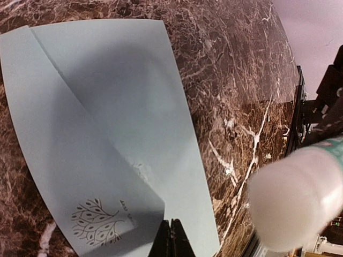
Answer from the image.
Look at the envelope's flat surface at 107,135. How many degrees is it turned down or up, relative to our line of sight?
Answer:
0°.
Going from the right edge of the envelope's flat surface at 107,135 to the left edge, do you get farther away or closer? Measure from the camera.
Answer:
Closer.
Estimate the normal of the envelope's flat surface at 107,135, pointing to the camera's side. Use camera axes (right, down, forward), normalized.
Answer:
x=0.65, y=-0.03, z=-0.76
